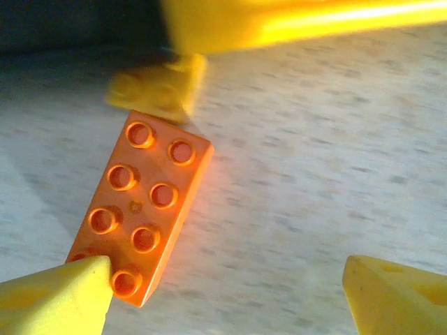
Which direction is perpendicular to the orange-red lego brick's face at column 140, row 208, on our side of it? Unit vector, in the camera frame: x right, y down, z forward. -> x=-0.03, y=-0.08, z=-1.00
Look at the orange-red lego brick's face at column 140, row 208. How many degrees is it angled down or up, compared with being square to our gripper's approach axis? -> 30 degrees up.
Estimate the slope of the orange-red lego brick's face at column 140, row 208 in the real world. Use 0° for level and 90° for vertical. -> 1 degree.
